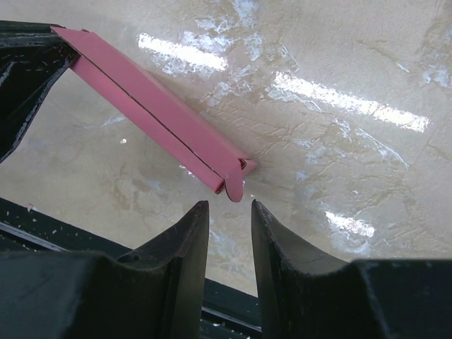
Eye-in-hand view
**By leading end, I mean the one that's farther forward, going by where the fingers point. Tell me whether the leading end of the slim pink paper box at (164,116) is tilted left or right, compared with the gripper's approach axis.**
left

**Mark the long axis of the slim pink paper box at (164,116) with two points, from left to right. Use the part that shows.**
(56,23) and (249,190)

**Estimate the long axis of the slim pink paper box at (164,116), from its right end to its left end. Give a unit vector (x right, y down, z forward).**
(-0.75, -0.65, 0.05)

